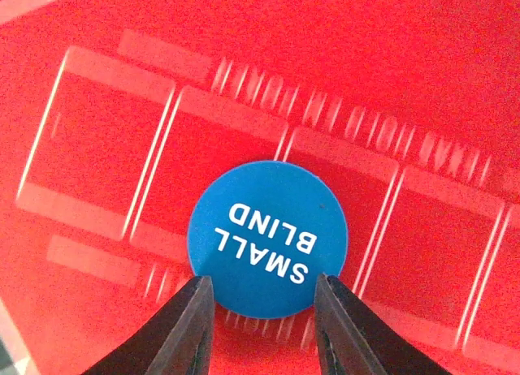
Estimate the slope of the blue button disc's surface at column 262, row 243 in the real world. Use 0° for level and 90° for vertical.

1°

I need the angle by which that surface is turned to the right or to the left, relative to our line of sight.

right by 1°

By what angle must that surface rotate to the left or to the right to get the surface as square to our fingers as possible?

turn it left by 2°

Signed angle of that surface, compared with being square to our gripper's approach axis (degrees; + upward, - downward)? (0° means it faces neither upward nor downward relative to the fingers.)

25

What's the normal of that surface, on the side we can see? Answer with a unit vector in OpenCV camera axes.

[0.02, 0.02, -1.00]

